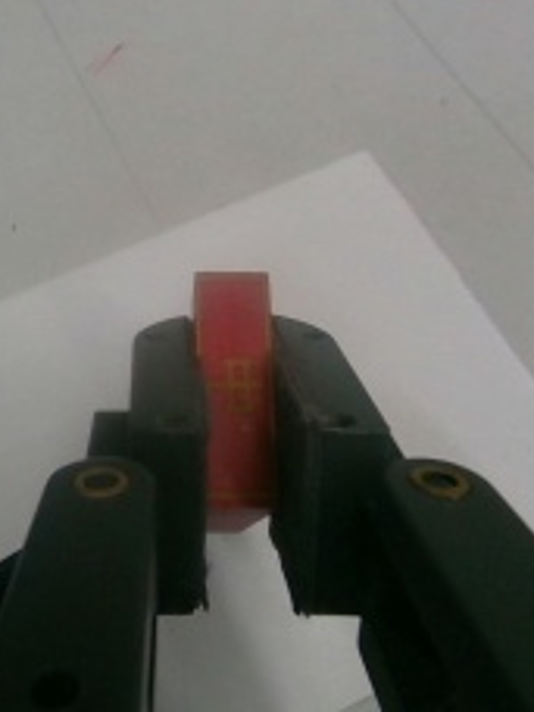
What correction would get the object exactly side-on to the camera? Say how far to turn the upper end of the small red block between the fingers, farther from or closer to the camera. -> Turn it 22° closer to the camera.
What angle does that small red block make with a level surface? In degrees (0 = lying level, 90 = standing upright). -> 3°.
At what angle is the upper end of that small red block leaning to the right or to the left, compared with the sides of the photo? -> 5° left.
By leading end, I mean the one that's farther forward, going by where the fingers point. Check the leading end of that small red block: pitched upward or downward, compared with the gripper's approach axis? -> Up.
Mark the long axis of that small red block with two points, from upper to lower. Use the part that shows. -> (226,271) and (249,528)
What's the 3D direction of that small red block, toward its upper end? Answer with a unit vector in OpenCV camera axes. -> x=-0.10, y=-0.90, z=0.42
